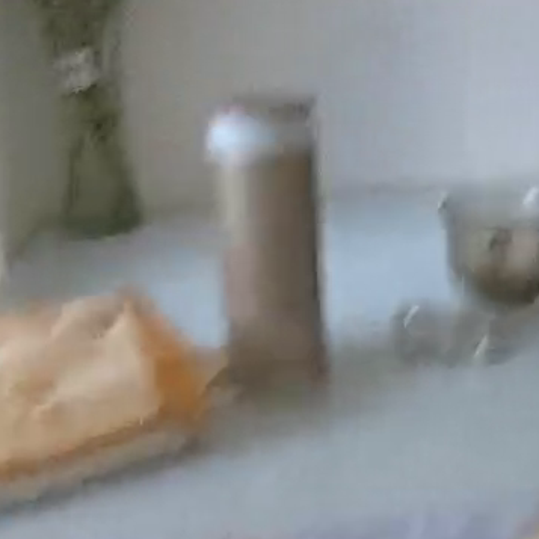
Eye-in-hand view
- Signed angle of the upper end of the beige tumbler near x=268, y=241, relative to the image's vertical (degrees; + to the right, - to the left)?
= -3
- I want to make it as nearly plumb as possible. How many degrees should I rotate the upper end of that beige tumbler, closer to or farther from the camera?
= 0°.
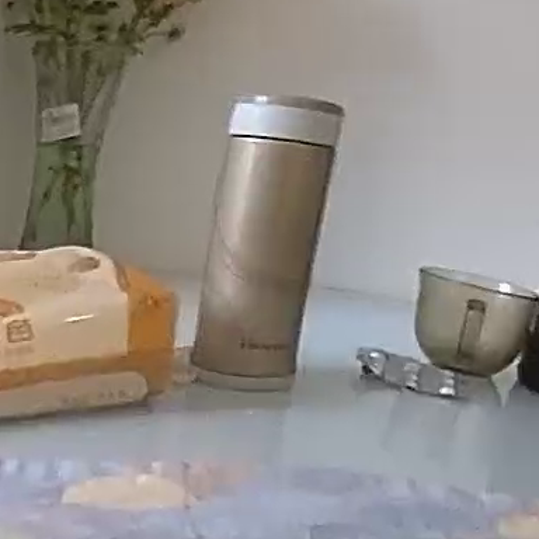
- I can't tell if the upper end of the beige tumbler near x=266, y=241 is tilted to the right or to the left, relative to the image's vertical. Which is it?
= To the right.
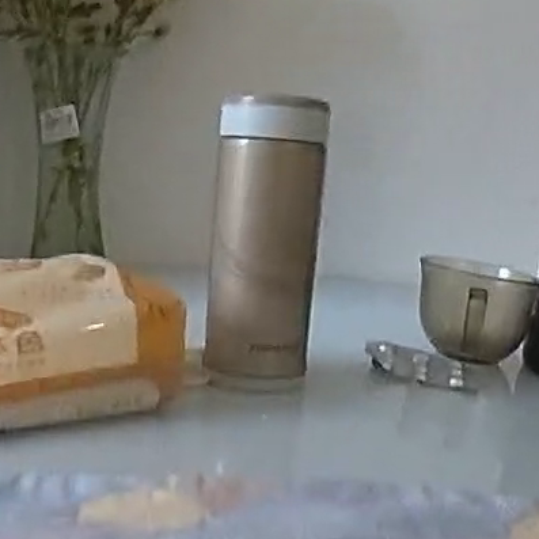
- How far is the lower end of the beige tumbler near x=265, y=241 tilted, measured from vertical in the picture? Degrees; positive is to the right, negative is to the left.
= -3
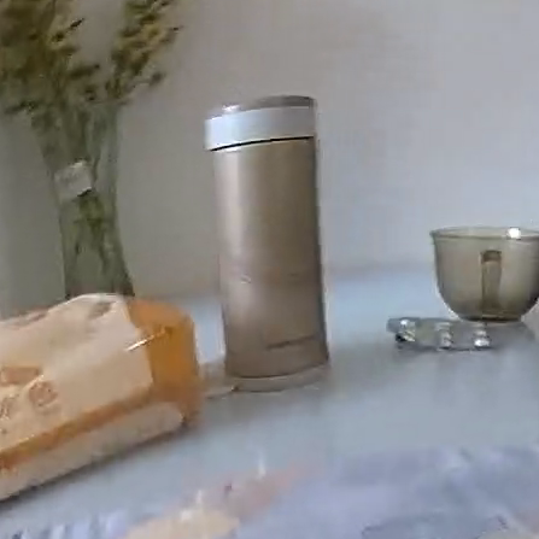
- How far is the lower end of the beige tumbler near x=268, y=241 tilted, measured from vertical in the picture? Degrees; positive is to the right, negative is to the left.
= 3
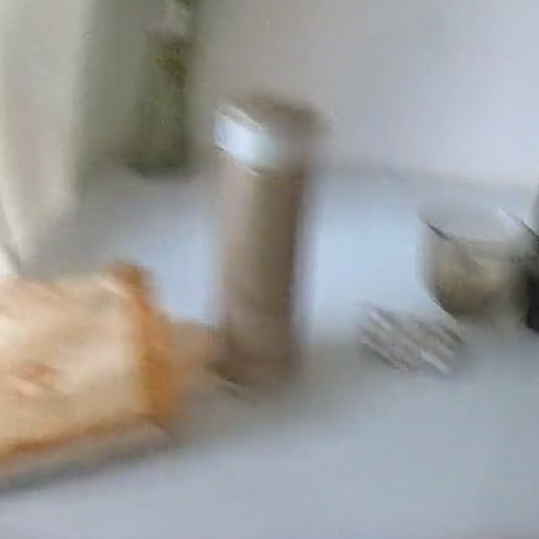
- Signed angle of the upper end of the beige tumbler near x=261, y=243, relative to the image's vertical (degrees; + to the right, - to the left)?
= 3
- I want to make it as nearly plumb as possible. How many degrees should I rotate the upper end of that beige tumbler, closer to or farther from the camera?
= 0°.
